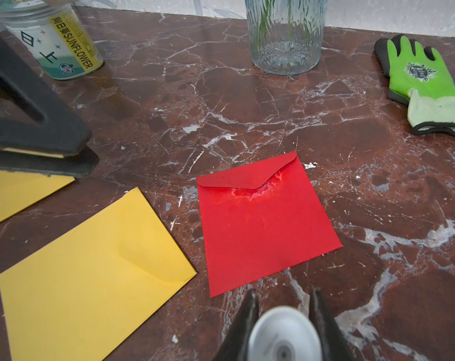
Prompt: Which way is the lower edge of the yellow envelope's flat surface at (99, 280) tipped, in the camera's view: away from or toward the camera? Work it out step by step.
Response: Normal (right, down, forward): x=-0.22, y=-0.60, z=-0.77
Result: toward

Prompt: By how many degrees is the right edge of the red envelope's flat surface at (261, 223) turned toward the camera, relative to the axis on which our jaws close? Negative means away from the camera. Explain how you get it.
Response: Normal (right, down, forward): x=-0.20, y=-0.58, z=-0.79
Line between the fingertips: x=0.96, y=0.01, z=-0.27
Result: -1

